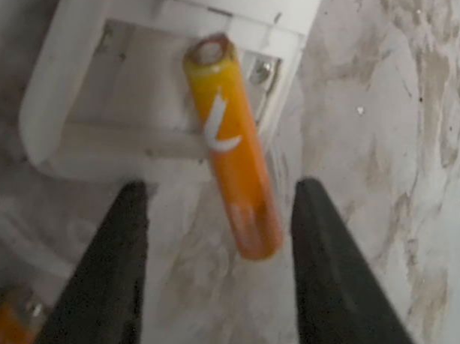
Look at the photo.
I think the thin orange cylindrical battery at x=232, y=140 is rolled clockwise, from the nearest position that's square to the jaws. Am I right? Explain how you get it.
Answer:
Ends: upper x=204, y=38; lower x=264, y=258
Axis, lower to upper (right, down, forward): x=-0.24, y=-0.73, z=-0.64
Fingers: x=-0.02, y=-0.79, z=0.62
Result: no
